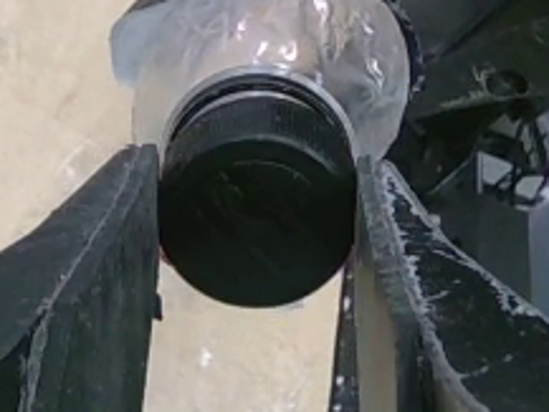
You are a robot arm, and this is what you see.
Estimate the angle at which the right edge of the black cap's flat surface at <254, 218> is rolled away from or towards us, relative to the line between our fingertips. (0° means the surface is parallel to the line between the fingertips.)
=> 2 degrees towards us.
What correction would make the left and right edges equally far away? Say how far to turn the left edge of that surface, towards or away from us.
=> Turn it 5 degrees towards us.
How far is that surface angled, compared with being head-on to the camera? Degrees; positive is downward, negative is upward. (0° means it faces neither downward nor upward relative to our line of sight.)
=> 25
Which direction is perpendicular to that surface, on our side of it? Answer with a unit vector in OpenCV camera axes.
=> (-0.06, 0.41, -0.91)
